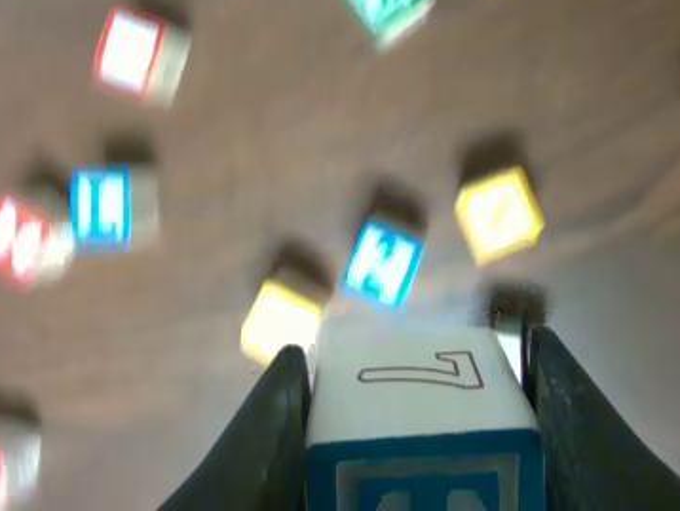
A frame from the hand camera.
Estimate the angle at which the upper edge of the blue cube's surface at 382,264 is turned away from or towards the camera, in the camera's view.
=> Towards the camera by 11°
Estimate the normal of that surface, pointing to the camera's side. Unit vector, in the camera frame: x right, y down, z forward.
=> [-0.20, 0.18, -0.96]
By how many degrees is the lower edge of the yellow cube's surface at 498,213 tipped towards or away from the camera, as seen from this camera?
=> Away from the camera by 7°
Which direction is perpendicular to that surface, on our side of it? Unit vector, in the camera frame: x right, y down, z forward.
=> [-0.19, 0.18, -0.97]
